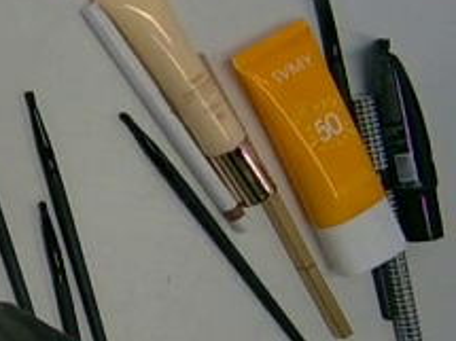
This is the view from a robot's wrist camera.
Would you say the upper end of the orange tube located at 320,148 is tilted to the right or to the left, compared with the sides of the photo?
left

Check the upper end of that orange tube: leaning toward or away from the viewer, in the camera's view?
toward

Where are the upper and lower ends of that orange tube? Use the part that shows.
265,32 and 378,268

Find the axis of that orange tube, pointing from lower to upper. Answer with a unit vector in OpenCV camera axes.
x=-0.39, y=-0.89, z=-0.22

